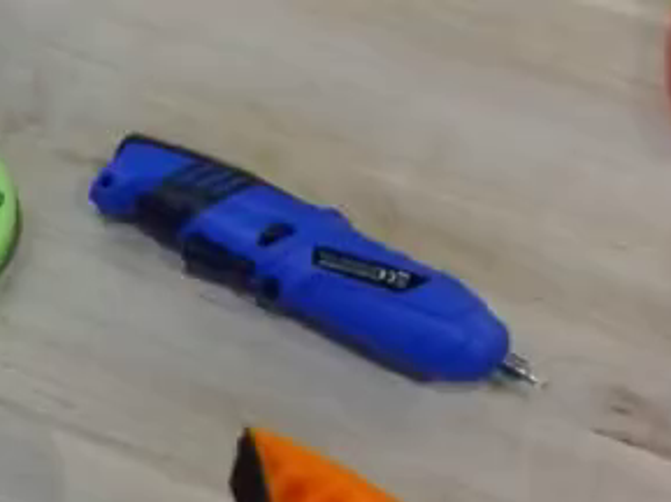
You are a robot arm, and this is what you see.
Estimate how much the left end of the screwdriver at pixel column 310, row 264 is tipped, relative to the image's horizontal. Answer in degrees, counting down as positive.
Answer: -28
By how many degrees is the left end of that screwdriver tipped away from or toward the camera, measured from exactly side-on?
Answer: away from the camera by 2 degrees
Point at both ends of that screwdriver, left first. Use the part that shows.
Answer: column 107, row 156 and column 539, row 385
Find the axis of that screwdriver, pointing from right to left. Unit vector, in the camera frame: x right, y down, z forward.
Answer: [-0.87, -0.50, 0.01]
